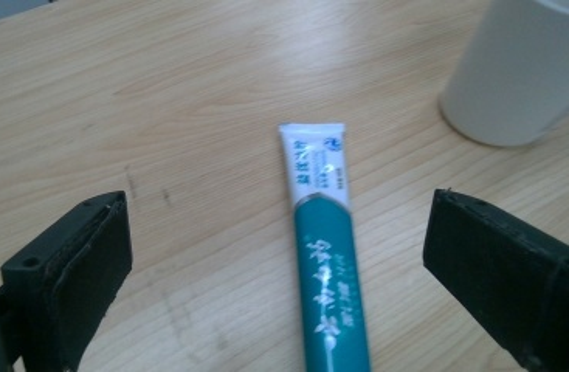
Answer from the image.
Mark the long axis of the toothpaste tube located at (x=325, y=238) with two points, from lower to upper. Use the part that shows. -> (x=341, y=371) and (x=311, y=120)
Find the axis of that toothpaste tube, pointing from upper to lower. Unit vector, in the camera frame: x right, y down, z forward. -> x=0.04, y=0.81, z=-0.59
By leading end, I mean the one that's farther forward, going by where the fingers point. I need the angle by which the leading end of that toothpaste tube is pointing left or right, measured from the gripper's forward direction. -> 3 degrees right
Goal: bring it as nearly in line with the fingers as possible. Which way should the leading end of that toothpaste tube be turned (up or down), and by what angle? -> turn it 37 degrees down
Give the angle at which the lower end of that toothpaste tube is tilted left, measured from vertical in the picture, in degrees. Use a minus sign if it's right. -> -7
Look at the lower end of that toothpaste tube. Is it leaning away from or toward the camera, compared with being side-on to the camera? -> toward
